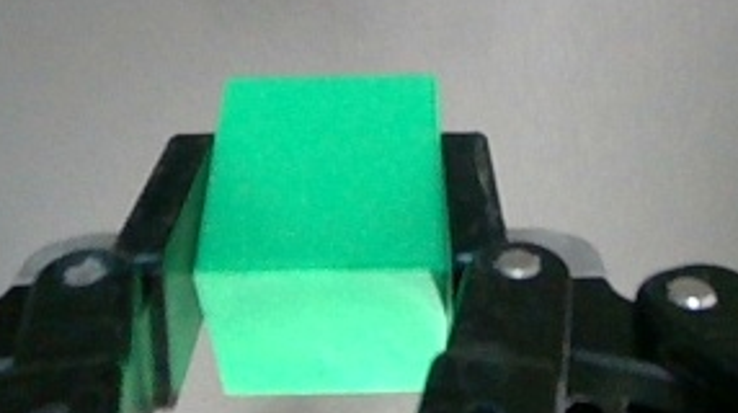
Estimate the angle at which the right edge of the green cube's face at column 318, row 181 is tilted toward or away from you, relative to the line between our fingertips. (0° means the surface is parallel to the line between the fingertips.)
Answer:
1 deg away
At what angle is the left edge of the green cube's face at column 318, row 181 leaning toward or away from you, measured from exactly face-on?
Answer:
4 deg away
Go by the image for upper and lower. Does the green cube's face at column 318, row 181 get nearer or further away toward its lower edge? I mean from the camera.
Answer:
nearer
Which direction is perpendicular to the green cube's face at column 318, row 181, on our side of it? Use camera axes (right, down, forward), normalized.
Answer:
x=-0.02, y=-0.61, z=-0.79
